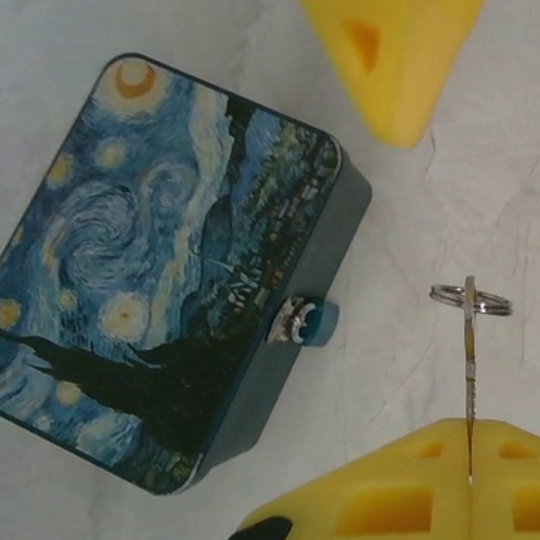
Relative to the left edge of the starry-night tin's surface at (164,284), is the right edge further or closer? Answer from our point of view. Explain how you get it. Normal (right, down, forward): x=-0.36, y=-0.09, z=-0.93
Result: Closer.
